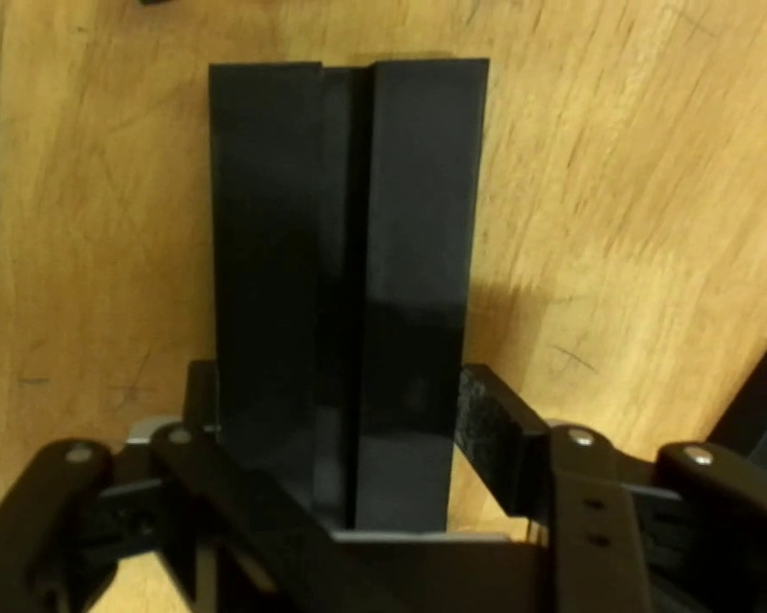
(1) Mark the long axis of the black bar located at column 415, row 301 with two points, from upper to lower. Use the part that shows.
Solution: column 436, row 60 and column 396, row 534
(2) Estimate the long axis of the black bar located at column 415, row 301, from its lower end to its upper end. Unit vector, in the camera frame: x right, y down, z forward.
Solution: (0.07, -0.97, -0.23)
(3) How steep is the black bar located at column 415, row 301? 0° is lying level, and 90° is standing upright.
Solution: 3 deg.
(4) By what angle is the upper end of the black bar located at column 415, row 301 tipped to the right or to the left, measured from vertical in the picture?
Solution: Right by 5 deg.
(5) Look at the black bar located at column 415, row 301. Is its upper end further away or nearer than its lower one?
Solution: Nearer.
